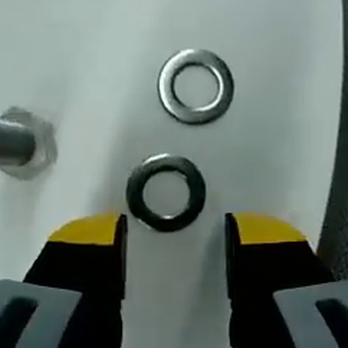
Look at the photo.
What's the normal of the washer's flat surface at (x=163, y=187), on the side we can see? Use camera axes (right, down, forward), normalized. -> (0.11, 0.10, -0.99)
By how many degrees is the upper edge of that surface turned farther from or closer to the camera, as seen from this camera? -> closer to the camera by 9 deg
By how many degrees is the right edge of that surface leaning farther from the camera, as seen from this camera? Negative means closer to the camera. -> 4
